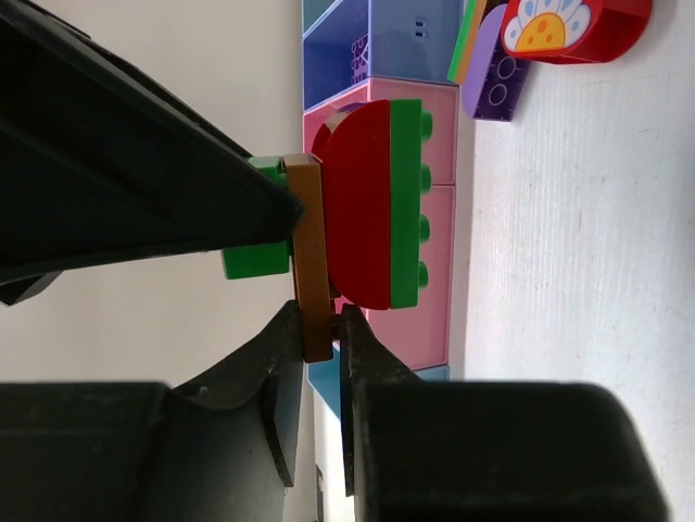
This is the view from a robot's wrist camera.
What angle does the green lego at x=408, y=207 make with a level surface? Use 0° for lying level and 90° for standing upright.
9°.

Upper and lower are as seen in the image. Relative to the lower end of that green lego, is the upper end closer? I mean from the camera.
Yes.

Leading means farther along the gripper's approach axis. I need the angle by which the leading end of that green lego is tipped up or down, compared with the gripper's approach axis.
68° up.

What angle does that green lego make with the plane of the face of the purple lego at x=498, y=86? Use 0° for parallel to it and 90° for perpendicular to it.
9°.

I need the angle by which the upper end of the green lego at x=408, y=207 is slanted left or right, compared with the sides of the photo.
1° right.

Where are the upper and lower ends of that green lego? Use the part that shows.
x=410, y=99 and x=406, y=308

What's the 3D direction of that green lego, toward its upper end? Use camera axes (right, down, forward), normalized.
[-0.05, -0.88, -0.47]

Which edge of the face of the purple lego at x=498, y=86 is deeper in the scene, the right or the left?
Right.

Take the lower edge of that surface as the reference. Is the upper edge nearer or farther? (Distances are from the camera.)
Nearer.

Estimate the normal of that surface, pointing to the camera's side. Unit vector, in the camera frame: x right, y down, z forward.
[0.36, 0.55, -0.76]

